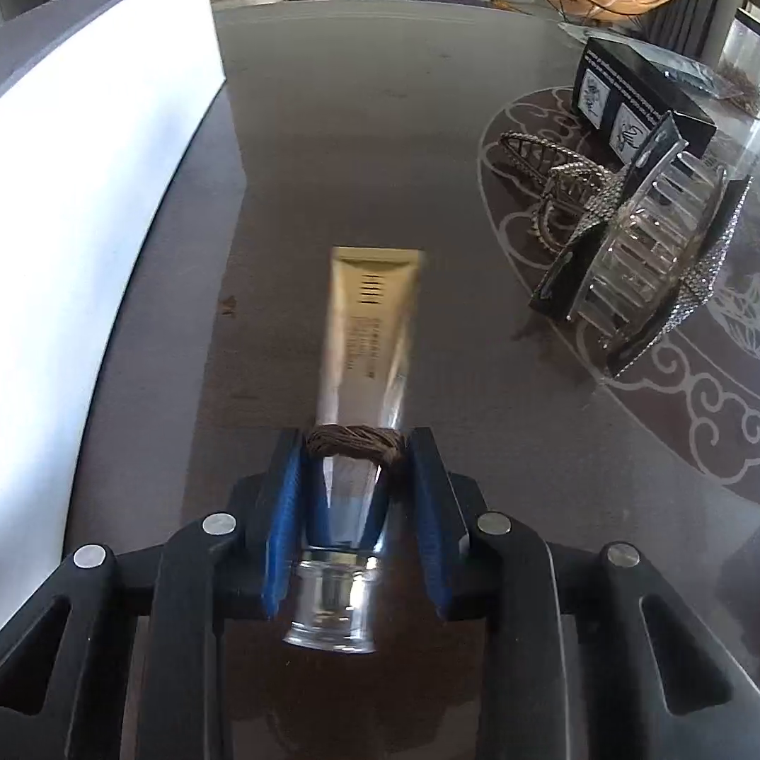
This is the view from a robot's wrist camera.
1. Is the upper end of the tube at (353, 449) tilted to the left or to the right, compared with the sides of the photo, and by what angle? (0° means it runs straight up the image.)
right by 7 degrees
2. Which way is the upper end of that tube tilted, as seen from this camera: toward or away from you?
away
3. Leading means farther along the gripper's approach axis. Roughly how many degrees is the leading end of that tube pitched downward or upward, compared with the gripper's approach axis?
up by 39 degrees
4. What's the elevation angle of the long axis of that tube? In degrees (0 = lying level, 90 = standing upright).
4 degrees
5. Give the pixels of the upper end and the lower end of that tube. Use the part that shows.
(378, 246) and (325, 650)
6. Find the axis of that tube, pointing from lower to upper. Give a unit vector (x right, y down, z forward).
[0.09, -0.87, 0.49]
